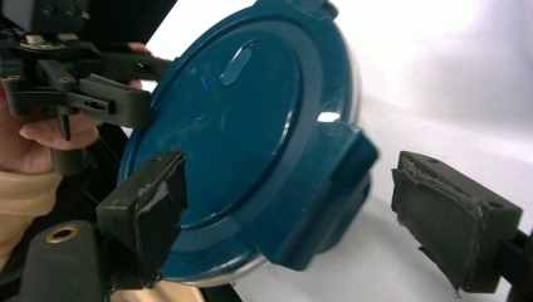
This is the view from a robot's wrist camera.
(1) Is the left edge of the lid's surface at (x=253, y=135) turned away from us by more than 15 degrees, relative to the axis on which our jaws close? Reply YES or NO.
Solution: YES
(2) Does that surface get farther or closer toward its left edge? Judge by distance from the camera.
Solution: Farther
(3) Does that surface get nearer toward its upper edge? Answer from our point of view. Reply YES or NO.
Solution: NO
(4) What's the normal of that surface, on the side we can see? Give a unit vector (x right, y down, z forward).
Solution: (-0.56, -0.39, -0.73)
